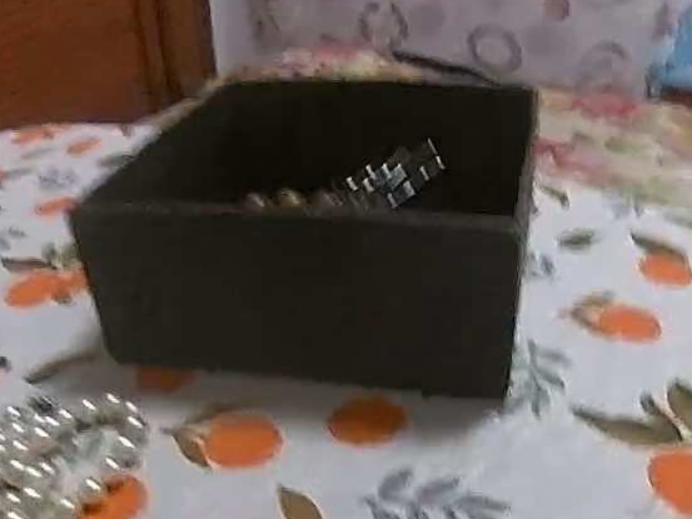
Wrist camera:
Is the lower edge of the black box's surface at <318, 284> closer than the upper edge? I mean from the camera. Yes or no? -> no
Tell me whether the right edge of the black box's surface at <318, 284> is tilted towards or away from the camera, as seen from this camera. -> towards the camera
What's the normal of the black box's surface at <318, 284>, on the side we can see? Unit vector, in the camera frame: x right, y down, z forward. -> [-0.23, 0.50, -0.84]
